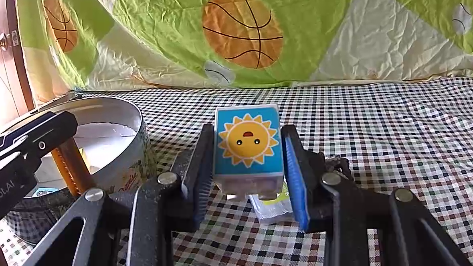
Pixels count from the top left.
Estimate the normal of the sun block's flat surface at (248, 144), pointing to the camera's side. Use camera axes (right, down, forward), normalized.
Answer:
[-0.13, -0.43, -0.89]
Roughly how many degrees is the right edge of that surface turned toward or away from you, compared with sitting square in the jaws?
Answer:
6 degrees toward me.
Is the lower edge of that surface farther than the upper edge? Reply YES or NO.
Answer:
NO
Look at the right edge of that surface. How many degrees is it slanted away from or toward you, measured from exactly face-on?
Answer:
5 degrees toward me.
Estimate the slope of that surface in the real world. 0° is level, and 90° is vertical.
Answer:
33 degrees.
